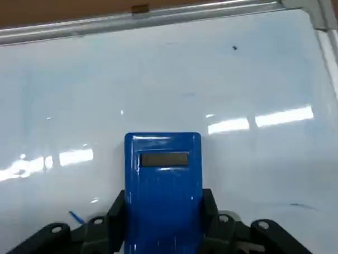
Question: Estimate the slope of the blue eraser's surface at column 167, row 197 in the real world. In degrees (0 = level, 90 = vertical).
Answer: 9 degrees

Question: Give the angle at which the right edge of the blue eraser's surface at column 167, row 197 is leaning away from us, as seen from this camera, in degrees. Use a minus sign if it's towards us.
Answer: 1

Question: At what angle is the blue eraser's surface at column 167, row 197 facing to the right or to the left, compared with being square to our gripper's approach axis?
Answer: right by 5 degrees

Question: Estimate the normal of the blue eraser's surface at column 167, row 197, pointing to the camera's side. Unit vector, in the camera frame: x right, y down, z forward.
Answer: x=0.02, y=-0.11, z=-0.99

